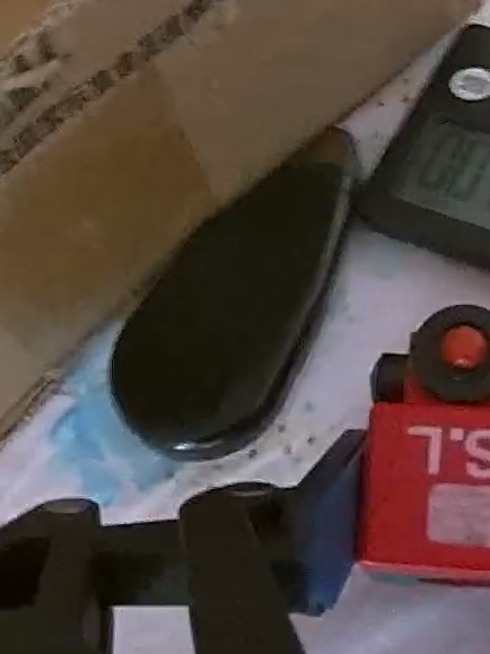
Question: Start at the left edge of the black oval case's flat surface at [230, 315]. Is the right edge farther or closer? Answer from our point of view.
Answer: closer

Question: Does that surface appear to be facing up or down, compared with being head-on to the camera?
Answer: up

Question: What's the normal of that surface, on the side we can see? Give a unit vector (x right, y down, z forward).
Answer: x=-0.21, y=-0.46, z=-0.86

